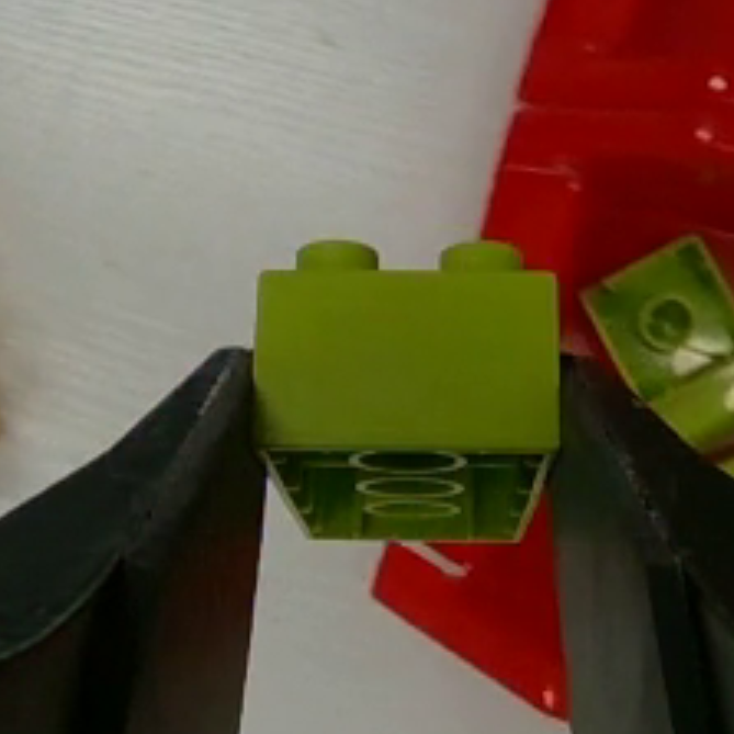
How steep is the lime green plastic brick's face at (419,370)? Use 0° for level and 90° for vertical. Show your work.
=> Normal (right, down, forward): x=-0.07, y=-0.26, z=-0.96
Up: x=-0.10, y=-0.01, z=-0.99
Result: 15 degrees.
